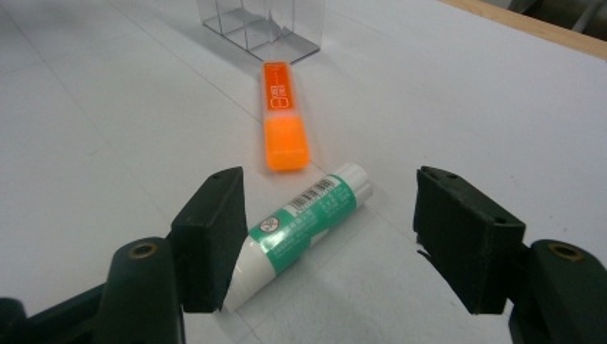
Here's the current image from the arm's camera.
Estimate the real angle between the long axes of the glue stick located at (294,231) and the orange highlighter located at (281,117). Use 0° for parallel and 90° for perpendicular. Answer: 55 degrees
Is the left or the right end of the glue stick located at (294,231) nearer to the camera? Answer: the left end
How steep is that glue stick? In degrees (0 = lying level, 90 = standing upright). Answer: 4 degrees
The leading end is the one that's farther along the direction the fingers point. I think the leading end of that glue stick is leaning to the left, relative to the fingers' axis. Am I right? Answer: no
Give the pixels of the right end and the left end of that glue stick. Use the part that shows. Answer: (364,171) and (217,297)
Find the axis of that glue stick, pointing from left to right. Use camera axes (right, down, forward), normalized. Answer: x=0.73, y=-0.57, z=0.39
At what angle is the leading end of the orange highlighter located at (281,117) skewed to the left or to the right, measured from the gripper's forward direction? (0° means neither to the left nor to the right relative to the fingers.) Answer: 9 degrees to the left
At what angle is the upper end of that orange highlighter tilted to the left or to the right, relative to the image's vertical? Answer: 8 degrees to the left
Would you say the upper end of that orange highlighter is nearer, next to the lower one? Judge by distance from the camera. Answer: no
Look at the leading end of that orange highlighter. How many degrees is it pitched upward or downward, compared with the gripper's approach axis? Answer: 31 degrees upward
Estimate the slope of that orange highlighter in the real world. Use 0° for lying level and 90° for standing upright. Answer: 1 degree
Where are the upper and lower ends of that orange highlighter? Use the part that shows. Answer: (273,61) and (289,169)
